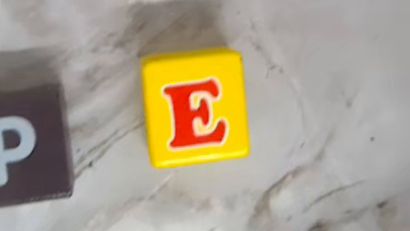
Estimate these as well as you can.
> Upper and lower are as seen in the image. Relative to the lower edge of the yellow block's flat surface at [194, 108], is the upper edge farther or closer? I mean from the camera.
Closer
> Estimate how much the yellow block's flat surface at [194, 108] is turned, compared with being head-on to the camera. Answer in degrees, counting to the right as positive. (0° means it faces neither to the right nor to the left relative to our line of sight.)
7
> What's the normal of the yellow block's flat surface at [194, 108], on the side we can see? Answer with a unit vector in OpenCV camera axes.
[0.14, 0.19, -0.97]
